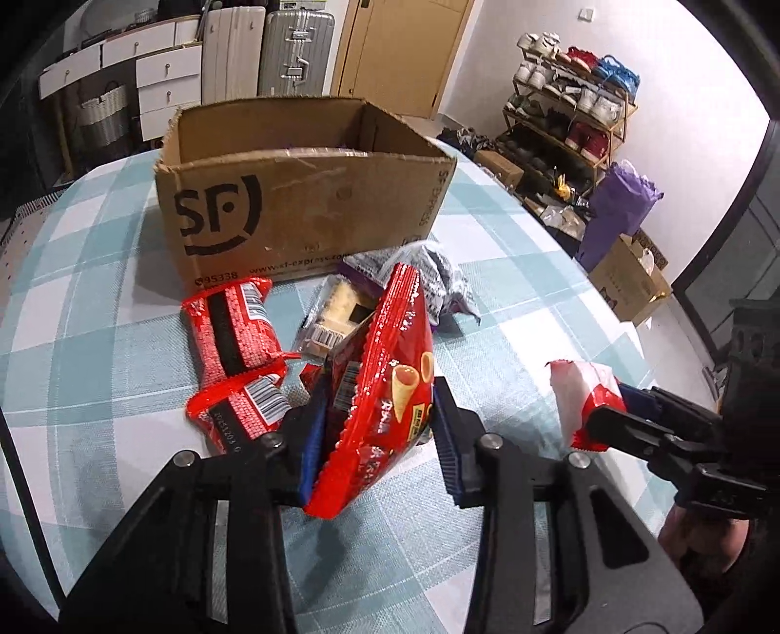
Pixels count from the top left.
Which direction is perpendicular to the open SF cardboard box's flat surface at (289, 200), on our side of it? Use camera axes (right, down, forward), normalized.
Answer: [0.42, 0.78, -0.47]
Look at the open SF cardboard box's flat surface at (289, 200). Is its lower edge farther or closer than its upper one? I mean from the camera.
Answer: farther
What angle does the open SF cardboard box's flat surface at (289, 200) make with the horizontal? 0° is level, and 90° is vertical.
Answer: 89 degrees
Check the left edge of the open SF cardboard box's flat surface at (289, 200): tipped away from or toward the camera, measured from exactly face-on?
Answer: toward the camera
